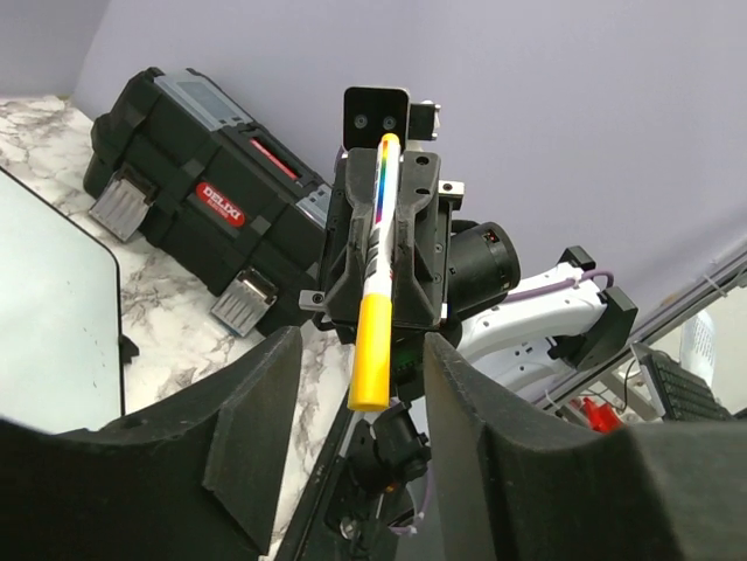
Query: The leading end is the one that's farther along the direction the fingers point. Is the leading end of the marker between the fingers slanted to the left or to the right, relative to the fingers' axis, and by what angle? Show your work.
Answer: Ends: upper (390,133); lower (367,411)
Axis, lower to upper (right, down, forward): x=0.07, y=-0.77, z=0.64
Fingers: x=0.00, y=-0.76, z=0.65
Result: 4° right.
